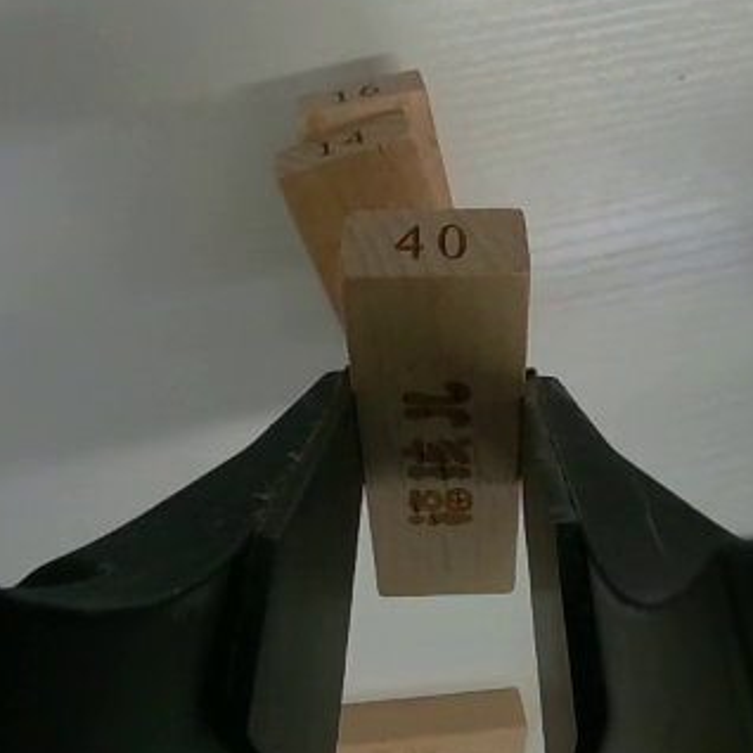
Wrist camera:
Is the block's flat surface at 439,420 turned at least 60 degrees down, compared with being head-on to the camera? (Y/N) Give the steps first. Normal (right, down, forward): x=-0.05, y=0.69, z=-0.72
Result: N
